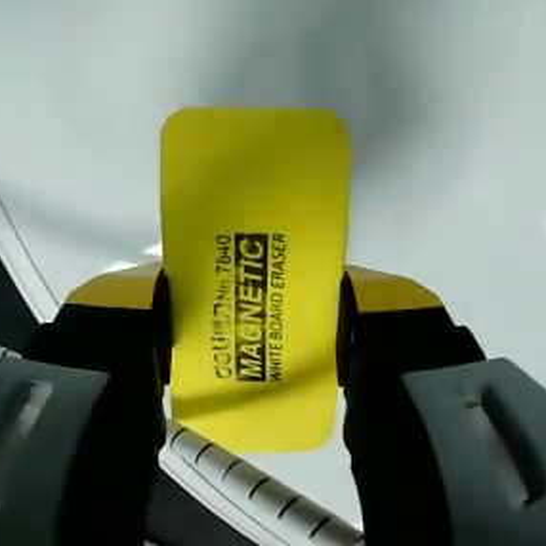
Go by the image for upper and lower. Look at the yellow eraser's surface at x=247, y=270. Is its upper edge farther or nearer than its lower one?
Nearer.

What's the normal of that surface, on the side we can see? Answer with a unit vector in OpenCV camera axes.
x=0.05, y=0.28, z=-0.96

